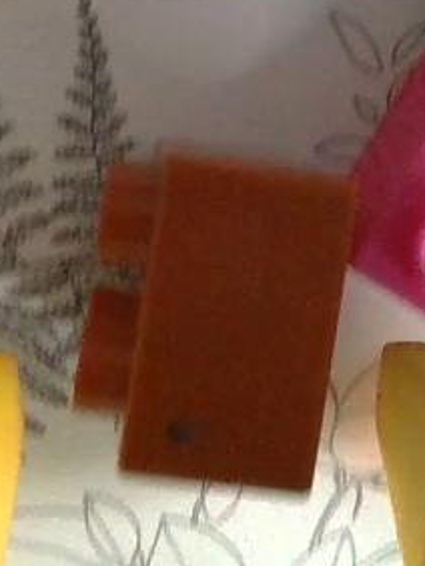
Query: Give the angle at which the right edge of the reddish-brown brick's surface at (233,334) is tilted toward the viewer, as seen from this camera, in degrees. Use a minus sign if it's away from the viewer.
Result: -6
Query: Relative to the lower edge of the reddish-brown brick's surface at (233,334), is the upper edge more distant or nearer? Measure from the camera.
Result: Nearer.
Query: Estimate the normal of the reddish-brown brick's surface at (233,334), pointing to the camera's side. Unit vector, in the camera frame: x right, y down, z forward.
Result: x=0.07, y=0.23, z=-0.97
